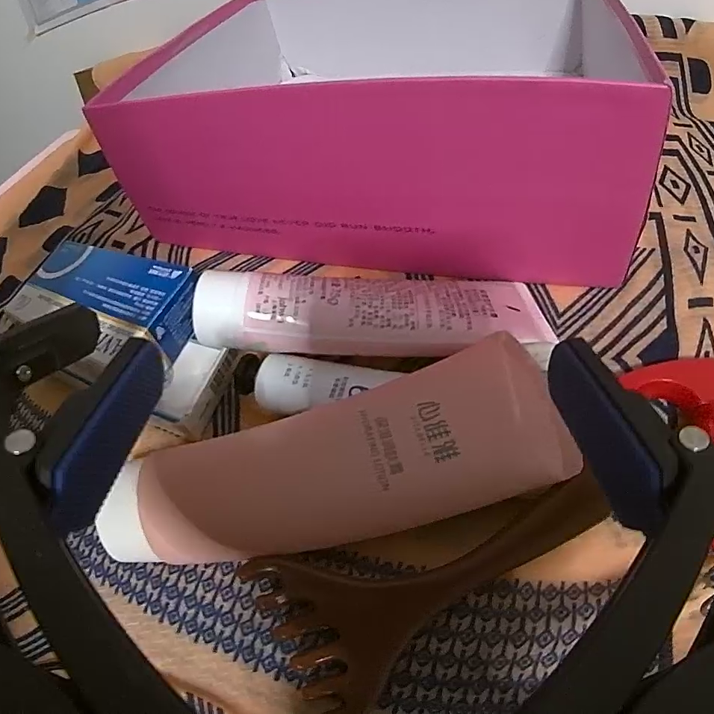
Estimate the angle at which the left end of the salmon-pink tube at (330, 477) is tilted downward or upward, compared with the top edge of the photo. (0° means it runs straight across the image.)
down by 15 deg
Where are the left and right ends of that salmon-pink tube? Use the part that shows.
(95, 518) and (555, 391)
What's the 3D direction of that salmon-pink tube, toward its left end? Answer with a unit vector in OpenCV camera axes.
(-0.95, 0.32, 0.02)
